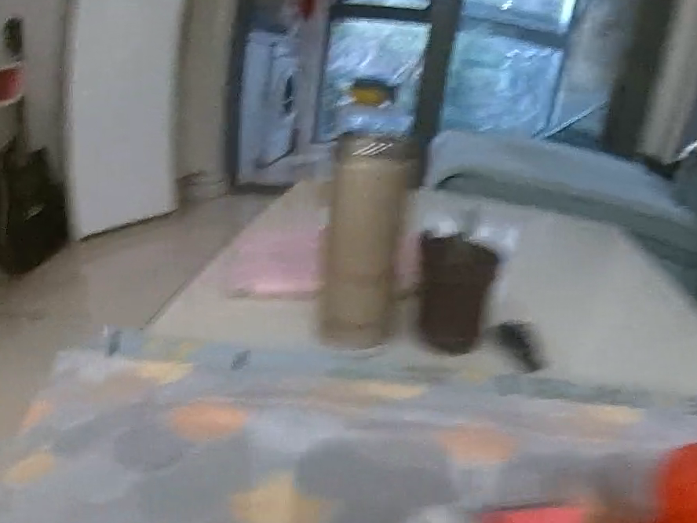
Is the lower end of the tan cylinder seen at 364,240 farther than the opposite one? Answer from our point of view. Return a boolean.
true
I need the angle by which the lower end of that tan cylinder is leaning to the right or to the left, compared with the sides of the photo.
6° left
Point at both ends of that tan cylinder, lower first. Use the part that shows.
355,347 and 378,134
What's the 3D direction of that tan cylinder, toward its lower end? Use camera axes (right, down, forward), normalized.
(-0.06, 0.92, 0.39)
